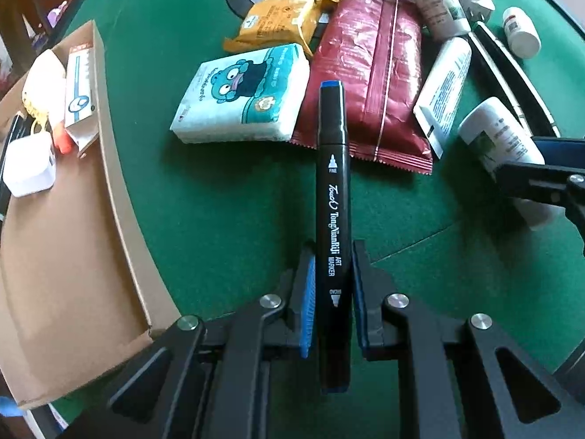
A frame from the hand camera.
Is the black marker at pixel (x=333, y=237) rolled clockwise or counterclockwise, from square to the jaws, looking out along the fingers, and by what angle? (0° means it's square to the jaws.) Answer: Counterclockwise by 1 degree
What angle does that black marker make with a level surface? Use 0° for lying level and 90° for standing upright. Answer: 4 degrees
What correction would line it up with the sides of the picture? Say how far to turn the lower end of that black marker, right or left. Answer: 0 degrees
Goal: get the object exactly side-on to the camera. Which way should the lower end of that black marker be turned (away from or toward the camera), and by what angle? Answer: Turn it away from the camera by 7 degrees
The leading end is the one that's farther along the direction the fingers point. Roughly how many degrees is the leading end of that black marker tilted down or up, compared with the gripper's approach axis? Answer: Up by 57 degrees
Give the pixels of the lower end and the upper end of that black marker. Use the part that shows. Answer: (x=334, y=392) and (x=332, y=80)
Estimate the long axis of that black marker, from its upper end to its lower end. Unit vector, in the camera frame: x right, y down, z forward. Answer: (-0.03, 0.99, -0.15)
